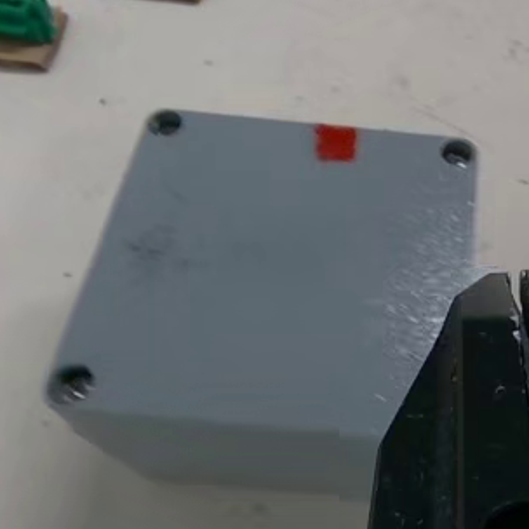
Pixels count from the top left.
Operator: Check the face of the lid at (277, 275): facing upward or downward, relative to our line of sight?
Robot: upward
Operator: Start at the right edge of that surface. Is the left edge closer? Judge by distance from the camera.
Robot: no
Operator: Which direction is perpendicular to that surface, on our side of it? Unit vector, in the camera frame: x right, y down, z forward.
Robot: [-0.14, -0.48, -0.86]
